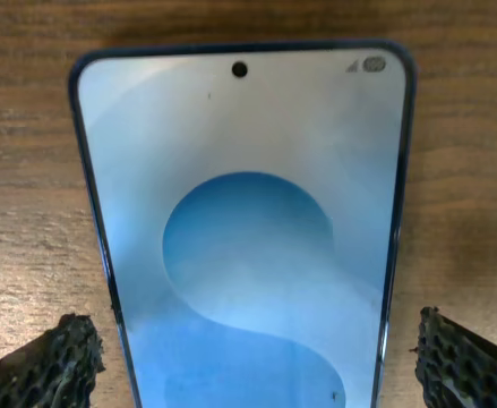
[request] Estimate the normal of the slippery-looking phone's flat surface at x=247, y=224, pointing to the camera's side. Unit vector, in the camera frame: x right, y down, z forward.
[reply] (-0.02, 0.37, -0.93)
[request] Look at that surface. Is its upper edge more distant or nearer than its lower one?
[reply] nearer
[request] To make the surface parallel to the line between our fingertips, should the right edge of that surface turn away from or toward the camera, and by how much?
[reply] turn it 1° toward the camera
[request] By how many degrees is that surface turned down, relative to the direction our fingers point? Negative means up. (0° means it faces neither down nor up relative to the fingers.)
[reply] -4
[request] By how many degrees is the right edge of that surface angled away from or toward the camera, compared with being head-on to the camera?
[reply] 1° toward
